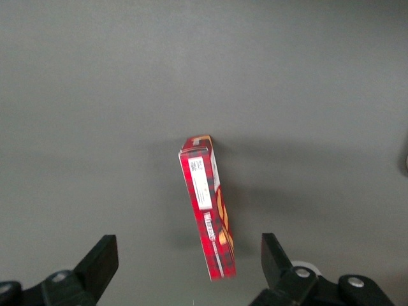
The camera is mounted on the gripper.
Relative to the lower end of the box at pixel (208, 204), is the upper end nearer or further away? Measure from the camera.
nearer
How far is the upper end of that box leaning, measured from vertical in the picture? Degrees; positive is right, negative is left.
-14
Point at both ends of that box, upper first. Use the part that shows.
(192, 137) and (226, 277)
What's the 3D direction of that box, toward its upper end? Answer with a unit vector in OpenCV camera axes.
[-0.22, -0.94, -0.24]
